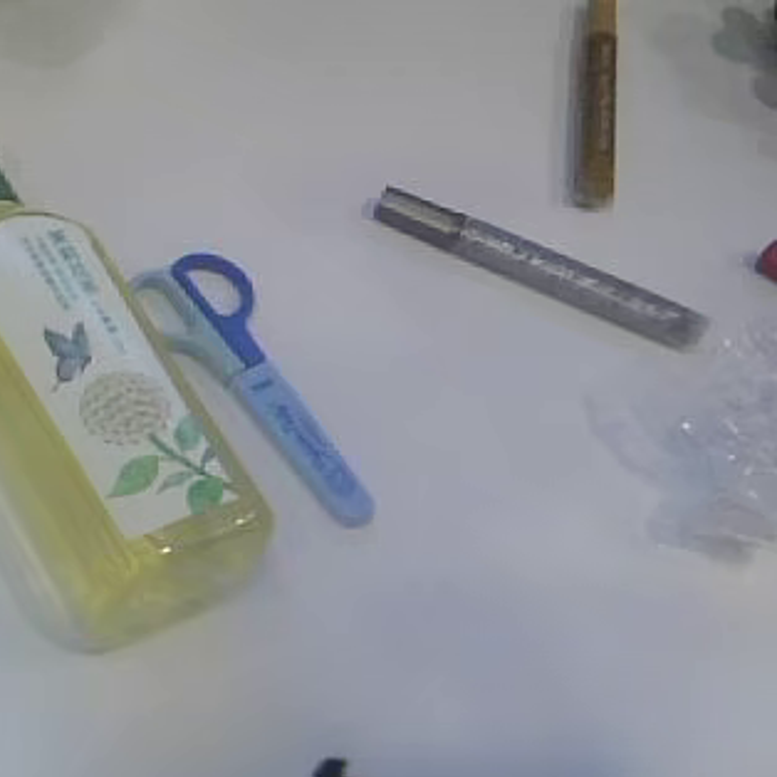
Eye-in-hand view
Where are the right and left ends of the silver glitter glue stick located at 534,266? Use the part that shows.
701,336 and 378,201
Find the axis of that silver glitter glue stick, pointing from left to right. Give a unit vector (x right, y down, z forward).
[0.90, 0.43, 0.08]
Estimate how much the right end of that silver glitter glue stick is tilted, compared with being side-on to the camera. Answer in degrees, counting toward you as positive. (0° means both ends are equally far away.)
-8
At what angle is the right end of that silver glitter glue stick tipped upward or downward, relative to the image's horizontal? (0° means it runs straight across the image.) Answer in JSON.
{"direction": "down", "degrees": 23}
